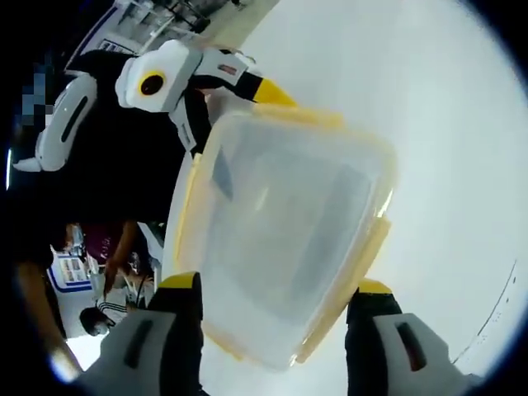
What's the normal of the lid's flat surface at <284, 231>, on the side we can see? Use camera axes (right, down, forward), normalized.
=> (-0.46, -0.07, -0.89)
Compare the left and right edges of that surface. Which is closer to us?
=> The right edge
